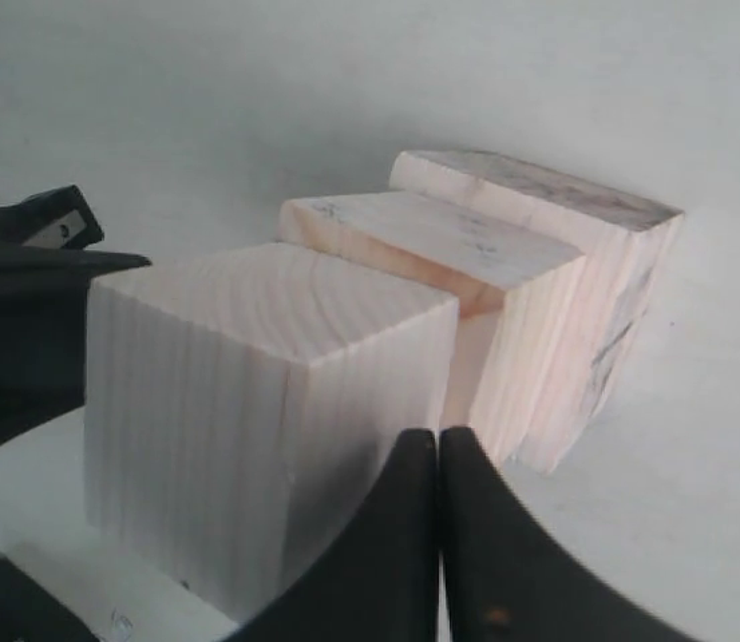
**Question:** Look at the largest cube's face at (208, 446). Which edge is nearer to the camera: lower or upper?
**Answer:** upper

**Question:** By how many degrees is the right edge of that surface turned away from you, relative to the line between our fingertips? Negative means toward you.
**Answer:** -27

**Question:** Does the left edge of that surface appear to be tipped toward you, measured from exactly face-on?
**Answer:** no

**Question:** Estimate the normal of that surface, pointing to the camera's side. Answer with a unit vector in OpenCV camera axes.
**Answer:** x=-0.51, y=0.20, z=-0.83

